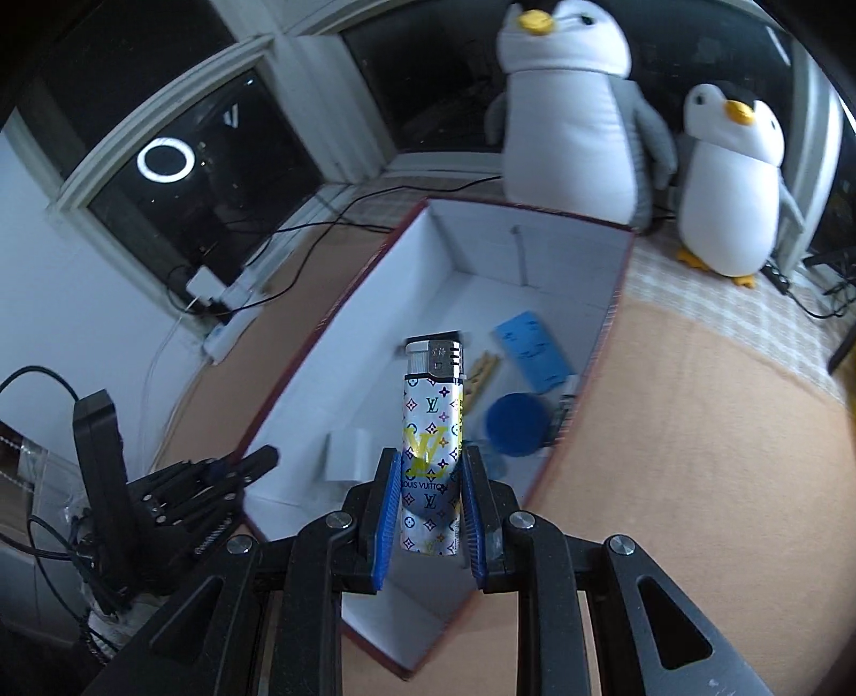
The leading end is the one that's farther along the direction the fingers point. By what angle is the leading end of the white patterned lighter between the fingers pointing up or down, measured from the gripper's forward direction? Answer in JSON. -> {"direction": "up", "degrees": 62}
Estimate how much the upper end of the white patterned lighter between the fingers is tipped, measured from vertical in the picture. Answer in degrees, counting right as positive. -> 3
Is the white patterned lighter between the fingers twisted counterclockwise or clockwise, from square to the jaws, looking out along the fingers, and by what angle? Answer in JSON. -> {"direction": "clockwise", "degrees": 4}
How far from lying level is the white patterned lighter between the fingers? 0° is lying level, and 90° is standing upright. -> 14 degrees.
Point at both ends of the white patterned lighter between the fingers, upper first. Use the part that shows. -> (438, 332) and (426, 555)
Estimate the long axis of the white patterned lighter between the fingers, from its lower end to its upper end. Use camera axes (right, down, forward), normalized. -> x=0.06, y=-0.95, z=0.30
